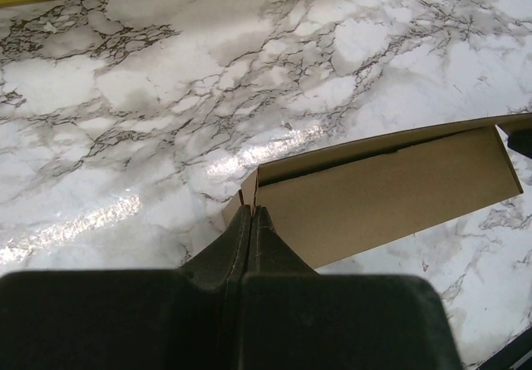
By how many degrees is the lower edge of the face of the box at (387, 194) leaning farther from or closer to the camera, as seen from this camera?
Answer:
closer by 7°
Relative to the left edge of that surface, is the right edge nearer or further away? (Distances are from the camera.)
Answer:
further away
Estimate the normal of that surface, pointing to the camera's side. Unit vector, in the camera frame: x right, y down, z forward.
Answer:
(0.20, -0.12, -0.97)
